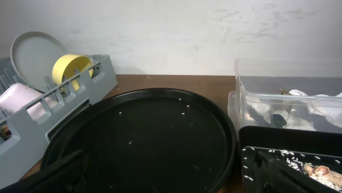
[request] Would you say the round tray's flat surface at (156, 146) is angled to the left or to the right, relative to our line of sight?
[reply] To the left
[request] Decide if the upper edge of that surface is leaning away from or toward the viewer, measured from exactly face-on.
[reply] Away from the viewer
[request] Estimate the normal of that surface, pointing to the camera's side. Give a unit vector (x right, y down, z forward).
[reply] (-0.09, -0.86, -0.50)
